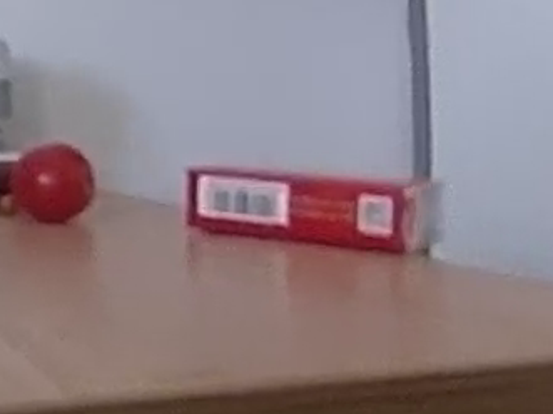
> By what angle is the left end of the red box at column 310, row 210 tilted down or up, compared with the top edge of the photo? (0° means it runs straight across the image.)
5° up.
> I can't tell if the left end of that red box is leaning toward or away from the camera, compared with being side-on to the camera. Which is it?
Away from the camera.
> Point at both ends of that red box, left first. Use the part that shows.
column 184, row 200 and column 435, row 223
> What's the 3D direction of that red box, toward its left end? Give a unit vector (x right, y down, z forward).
[-0.92, -0.05, 0.38]
